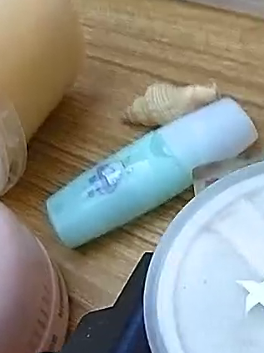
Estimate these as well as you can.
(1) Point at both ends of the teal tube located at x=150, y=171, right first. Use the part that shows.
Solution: x=247, y=112 and x=55, y=232
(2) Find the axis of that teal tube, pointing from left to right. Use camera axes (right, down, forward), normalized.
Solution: x=0.85, y=-0.52, z=-0.01
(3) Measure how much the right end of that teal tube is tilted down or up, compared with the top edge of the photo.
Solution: 32° up
